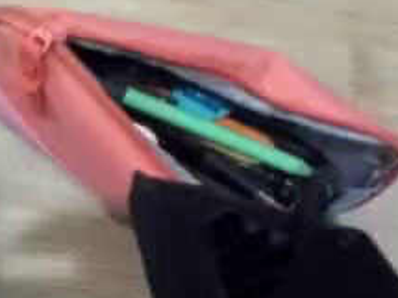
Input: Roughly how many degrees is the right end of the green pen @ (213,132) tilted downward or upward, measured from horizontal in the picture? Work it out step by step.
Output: Ends: right (311,173); left (122,94)
Result: Downward by 23 degrees
